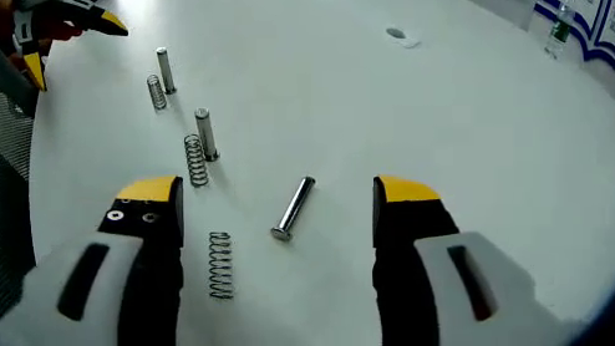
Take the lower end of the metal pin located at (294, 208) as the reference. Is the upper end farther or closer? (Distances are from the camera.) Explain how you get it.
Ends: upper (310, 177); lower (277, 239)
Axis, lower to upper (right, down, forward): (0.35, -0.73, 0.58)
Result: farther
